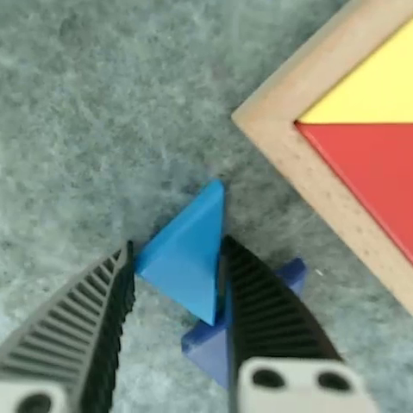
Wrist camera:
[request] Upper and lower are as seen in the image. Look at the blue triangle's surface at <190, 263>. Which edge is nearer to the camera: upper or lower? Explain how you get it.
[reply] Normal (right, down, forward): x=0.19, y=0.45, z=-0.87
Result: Upper
